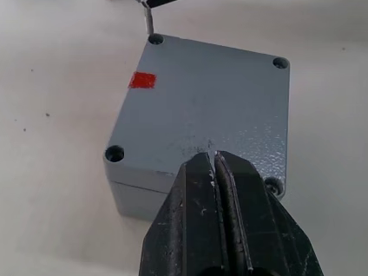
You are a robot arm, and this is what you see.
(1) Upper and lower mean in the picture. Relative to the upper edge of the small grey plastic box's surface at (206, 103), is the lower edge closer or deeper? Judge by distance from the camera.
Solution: Closer
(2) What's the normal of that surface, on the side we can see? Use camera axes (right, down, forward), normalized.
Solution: x=0.07, y=-0.54, z=-0.84
